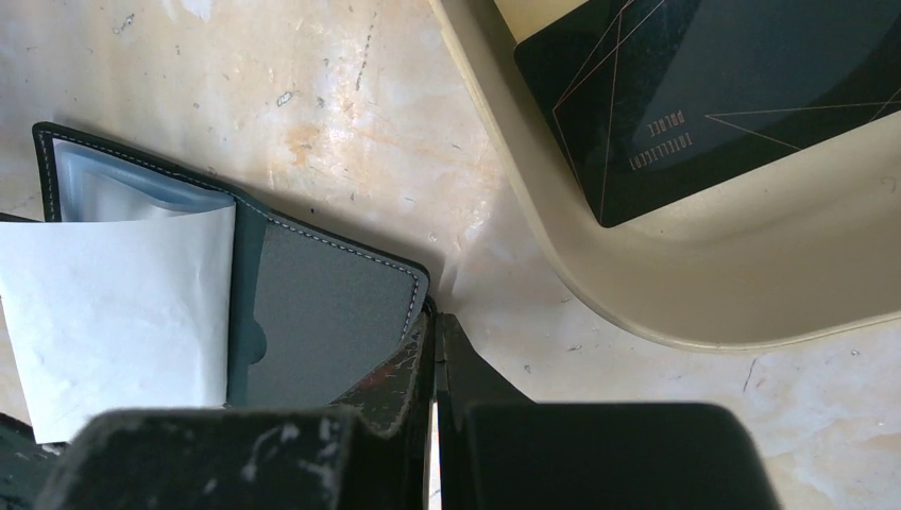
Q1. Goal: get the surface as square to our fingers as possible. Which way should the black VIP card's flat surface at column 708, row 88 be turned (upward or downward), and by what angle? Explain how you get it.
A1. Normal (right, down, forward): x=-0.15, y=0.54, z=-0.83
Fingers: x=0.00, y=-0.76, z=0.65
Result: Turn it 16° downward.

